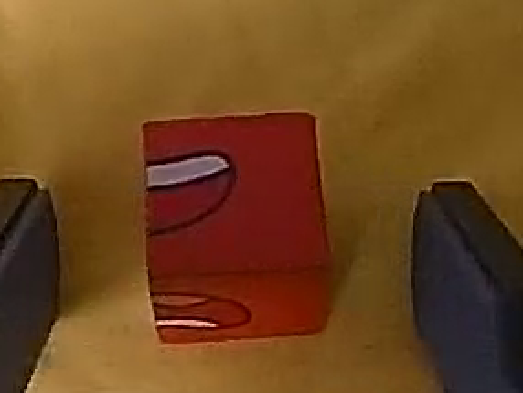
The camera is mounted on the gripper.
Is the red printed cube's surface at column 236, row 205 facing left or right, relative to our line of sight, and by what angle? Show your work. Normal (right, down, forward): x=-0.01, y=-0.38, z=-0.93
Result: left by 2°
